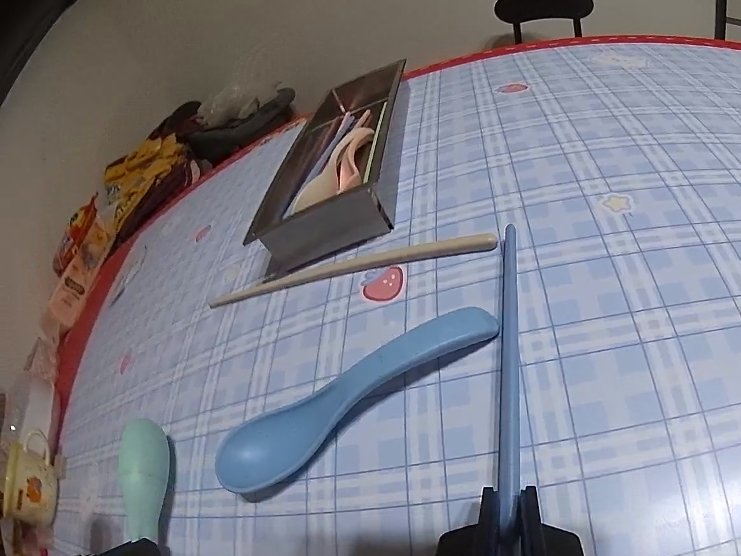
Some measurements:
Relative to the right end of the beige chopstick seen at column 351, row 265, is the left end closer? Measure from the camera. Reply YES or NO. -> NO
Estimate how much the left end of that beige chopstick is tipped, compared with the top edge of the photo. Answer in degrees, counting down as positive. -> 13
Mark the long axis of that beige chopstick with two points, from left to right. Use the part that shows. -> column 209, row 306 and column 498, row 241
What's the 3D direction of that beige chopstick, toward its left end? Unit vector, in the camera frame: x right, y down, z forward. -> [-0.86, 0.14, 0.50]
